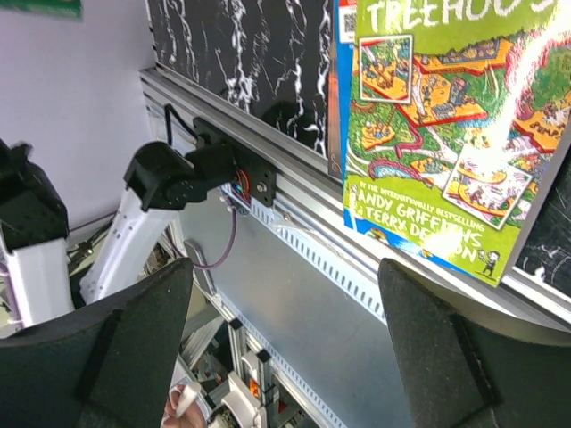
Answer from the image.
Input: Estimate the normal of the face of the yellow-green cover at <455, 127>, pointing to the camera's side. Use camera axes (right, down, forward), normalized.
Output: x=-0.77, y=0.39, z=-0.51
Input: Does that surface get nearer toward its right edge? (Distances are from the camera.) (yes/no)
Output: yes
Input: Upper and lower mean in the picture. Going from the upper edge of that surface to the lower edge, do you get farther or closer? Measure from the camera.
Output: farther
